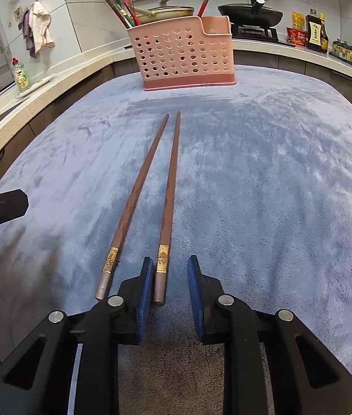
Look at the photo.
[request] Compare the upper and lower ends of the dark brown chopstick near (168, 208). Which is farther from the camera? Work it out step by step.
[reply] Ends: upper (179, 111); lower (158, 305)
Axis, lower to upper (right, down, forward): (0.06, -0.78, 0.62)
Result: Upper.
